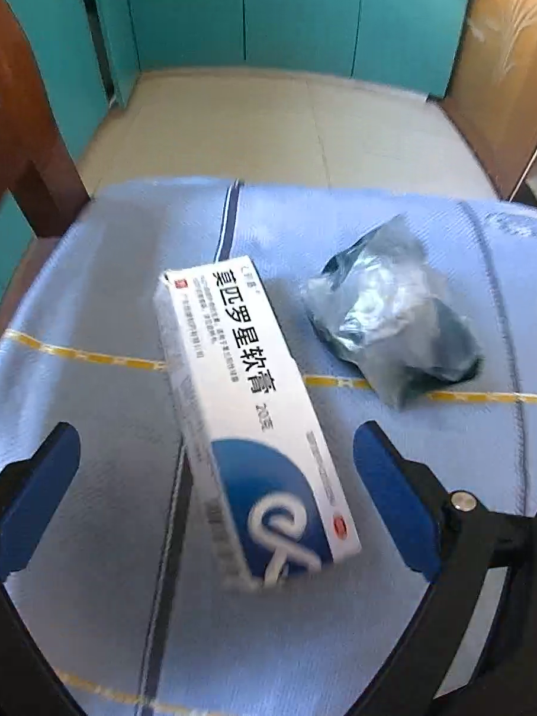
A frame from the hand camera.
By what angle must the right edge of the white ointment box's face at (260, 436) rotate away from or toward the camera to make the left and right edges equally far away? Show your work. Normal (right, down, forward): [0.10, -0.40, -0.91]
Result: turn it 5° toward the camera
